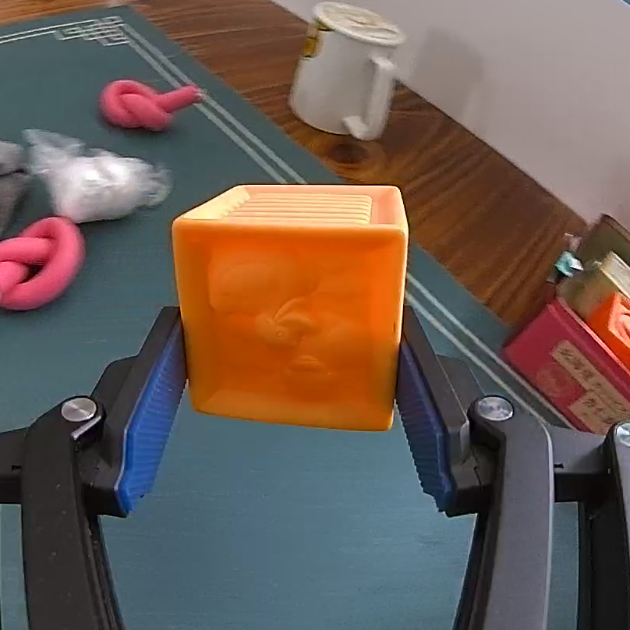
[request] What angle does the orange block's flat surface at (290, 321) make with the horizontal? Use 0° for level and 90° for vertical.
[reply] 65 degrees
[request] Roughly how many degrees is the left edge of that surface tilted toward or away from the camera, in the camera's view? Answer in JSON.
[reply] {"direction": "away", "degrees": 11}
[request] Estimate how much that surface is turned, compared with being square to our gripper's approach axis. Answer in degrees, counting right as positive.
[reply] -11
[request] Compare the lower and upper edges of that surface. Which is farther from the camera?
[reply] The lower edge
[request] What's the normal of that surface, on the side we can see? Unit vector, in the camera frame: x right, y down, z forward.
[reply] (-0.12, 0.41, -0.90)
